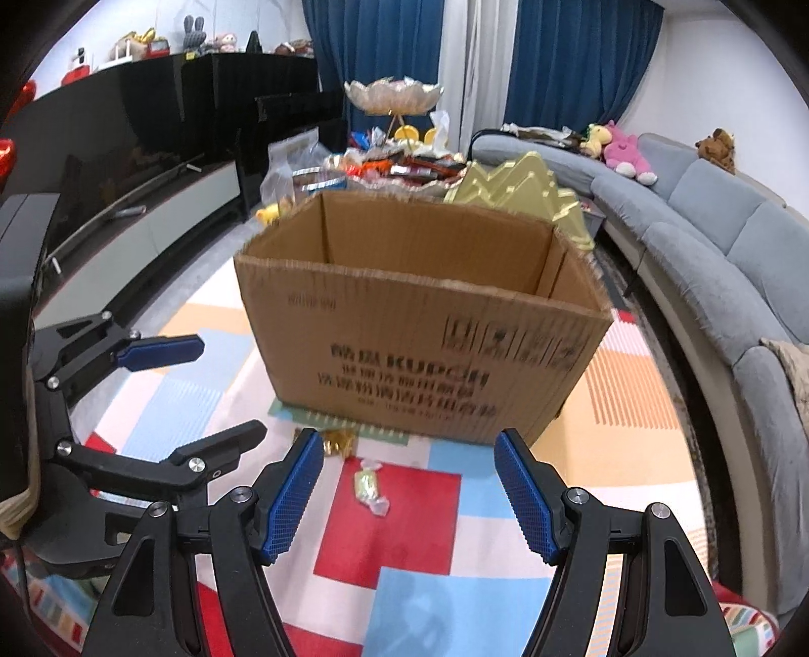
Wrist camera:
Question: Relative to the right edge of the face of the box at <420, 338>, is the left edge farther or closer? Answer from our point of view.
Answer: Farther.

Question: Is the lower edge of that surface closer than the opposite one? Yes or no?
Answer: No.

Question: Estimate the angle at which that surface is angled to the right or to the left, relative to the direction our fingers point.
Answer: 13 deg to the left.

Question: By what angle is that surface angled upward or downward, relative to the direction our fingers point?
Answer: 30 deg downward.

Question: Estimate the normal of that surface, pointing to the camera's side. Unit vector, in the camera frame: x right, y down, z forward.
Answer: (-0.21, 0.64, -0.74)

